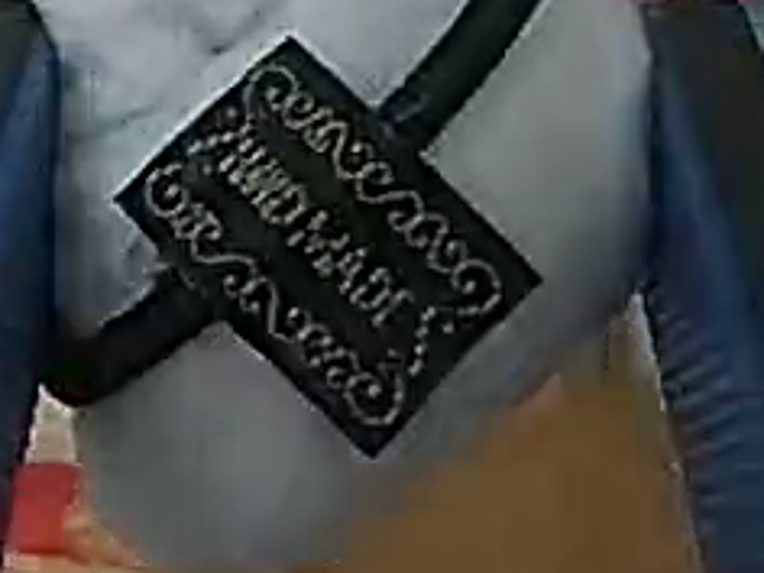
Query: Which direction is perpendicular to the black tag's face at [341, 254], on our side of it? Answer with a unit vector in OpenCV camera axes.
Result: (0.07, 0.01, -1.00)
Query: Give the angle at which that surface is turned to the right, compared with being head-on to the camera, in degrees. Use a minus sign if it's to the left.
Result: 3
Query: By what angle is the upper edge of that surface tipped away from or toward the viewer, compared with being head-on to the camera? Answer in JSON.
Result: {"direction": "away", "degrees": 1}
